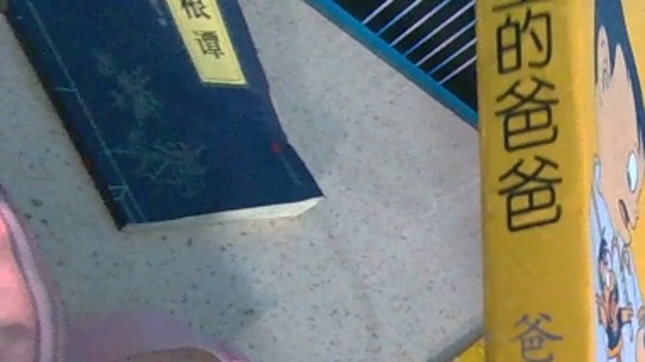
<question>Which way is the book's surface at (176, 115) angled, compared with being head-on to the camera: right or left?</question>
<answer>right</answer>
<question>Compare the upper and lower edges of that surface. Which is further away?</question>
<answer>upper</answer>
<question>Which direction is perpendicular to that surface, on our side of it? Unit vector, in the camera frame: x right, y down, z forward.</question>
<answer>(0.61, -0.46, -0.64)</answer>
